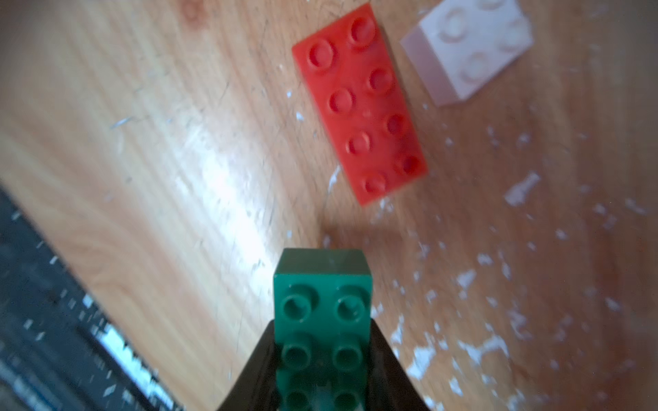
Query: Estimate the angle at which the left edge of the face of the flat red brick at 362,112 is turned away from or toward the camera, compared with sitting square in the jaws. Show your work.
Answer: Normal (right, down, forward): [0.06, 0.29, -0.95]
Line between the fingertips: [1.00, 0.01, 0.02]
Result: toward by 2 degrees
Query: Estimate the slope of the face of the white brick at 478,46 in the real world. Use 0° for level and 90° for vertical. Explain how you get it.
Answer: Normal (right, down, forward): [0.07, 0.34, -0.94]
Up: [0.08, 0.28, -0.96]
Result: 4 degrees
